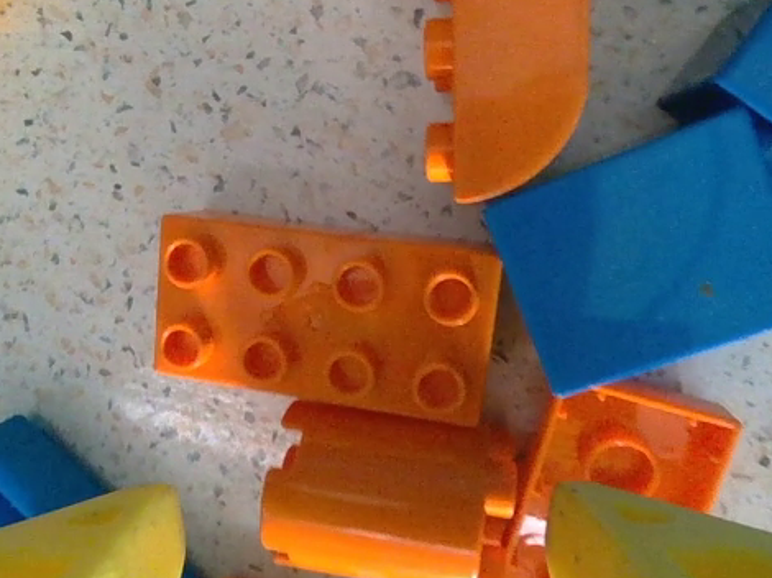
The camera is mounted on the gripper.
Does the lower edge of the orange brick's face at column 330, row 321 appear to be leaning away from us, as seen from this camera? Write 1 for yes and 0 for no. 1
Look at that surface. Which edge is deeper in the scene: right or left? Left
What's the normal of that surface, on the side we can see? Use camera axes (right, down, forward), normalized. (-0.17, 0.13, -0.98)
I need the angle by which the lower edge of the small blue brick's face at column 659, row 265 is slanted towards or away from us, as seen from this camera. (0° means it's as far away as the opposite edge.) 8 degrees away
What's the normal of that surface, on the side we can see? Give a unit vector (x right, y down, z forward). (-0.16, 0.17, -0.97)
